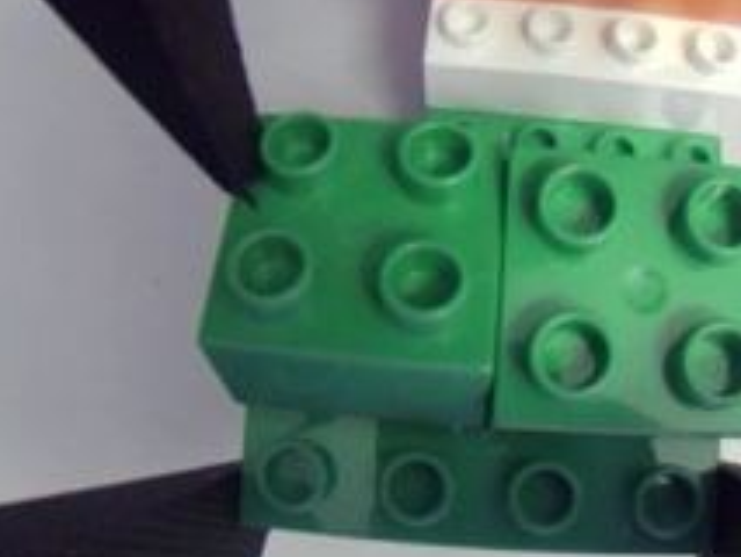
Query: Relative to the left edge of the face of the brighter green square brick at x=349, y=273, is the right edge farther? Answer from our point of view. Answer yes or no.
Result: No
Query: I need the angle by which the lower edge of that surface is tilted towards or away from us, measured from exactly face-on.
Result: 24 deg towards
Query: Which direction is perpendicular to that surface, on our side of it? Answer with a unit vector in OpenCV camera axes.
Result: x=-0.12, y=-0.39, z=-0.91
